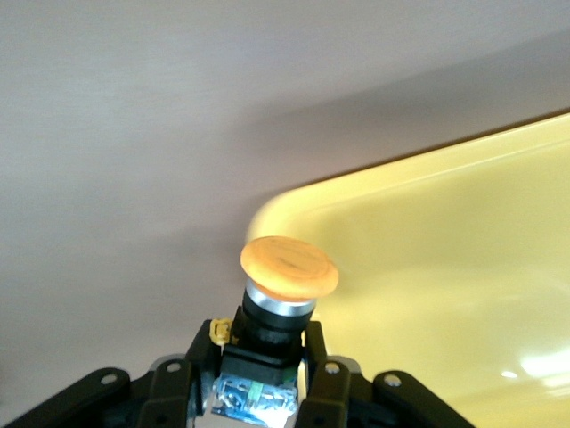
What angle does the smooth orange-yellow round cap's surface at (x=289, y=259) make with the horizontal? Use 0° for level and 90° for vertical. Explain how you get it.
Normal (right, down, forward): (0.20, -0.83, -0.52)
Up: (-0.01, 0.31, -0.95)
Result: 76 deg

